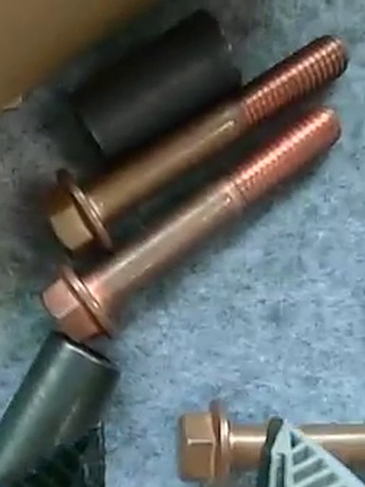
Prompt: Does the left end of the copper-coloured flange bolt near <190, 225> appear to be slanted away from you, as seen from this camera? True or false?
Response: false

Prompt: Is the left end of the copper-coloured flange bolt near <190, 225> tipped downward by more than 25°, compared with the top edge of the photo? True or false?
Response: true

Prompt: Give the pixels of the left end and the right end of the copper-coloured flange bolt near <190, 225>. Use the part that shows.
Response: <56, 323> and <337, 117>

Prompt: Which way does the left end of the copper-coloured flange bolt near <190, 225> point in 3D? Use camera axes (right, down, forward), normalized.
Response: [-0.79, 0.57, -0.22]

